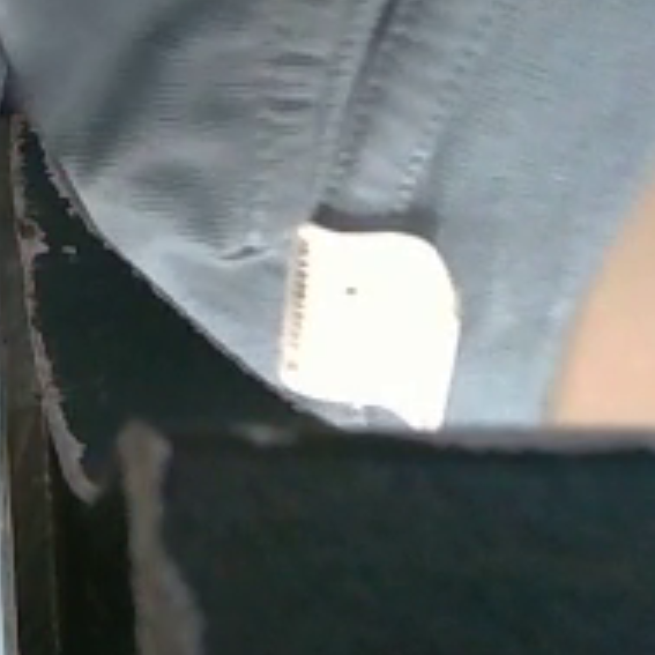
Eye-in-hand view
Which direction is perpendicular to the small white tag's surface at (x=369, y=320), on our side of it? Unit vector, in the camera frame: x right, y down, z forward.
(-0.04, 0.62, -0.78)
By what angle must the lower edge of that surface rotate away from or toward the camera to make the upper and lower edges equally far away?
turn it 38 degrees toward the camera
